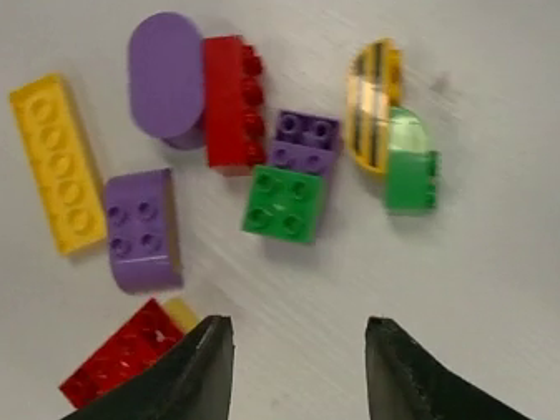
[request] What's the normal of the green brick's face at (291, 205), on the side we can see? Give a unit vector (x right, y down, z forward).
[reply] [-0.18, -0.10, -0.98]
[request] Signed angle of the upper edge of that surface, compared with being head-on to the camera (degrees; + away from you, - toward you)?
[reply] 6
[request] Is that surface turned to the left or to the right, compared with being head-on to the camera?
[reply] left
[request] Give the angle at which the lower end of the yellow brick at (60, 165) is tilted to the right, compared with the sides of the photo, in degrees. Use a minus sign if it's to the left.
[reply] 17
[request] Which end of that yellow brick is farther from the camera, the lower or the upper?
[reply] the upper end
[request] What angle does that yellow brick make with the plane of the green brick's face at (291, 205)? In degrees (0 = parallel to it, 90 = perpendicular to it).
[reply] 0 deg
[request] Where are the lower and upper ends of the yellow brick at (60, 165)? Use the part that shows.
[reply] (87, 248) and (33, 77)
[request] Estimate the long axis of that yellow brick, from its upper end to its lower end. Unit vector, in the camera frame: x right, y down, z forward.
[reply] [0.33, 0.93, -0.16]
